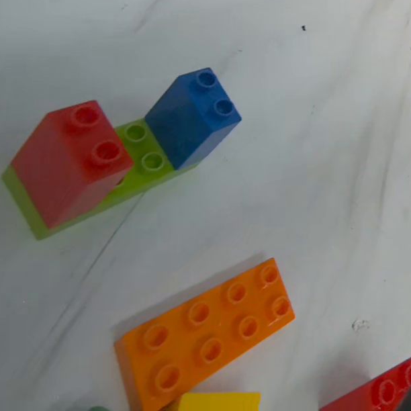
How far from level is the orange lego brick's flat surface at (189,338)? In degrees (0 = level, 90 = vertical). 1 degree
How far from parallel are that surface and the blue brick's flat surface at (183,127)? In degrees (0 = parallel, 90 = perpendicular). 89 degrees
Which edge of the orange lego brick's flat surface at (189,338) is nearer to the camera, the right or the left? Left
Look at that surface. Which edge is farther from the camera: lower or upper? Upper
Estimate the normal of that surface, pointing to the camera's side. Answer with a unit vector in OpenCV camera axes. x=0.34, y=-0.36, z=-0.87
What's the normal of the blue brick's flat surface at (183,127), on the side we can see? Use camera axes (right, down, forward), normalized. x=-0.75, y=0.44, z=-0.49
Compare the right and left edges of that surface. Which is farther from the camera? Left
